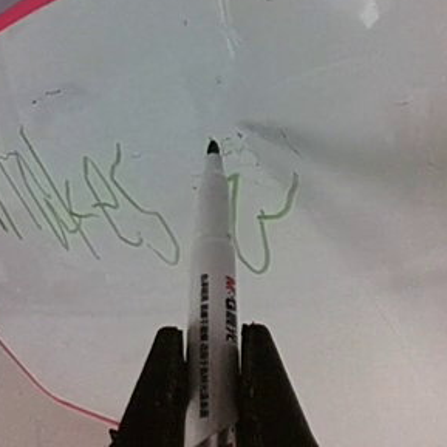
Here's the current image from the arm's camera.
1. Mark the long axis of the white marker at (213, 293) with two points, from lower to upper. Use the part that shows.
(212, 446) and (213, 141)
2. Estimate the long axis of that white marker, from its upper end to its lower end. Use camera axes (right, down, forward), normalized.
(0.01, 0.62, -0.79)
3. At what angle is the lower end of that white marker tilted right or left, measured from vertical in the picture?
0 degrees.
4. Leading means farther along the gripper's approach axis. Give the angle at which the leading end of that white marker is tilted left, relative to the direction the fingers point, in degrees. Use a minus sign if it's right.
0
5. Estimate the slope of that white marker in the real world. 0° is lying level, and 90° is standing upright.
12 degrees.
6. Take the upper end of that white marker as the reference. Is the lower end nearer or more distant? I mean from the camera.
Nearer.
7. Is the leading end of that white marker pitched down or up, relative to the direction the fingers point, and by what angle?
4 degrees down.
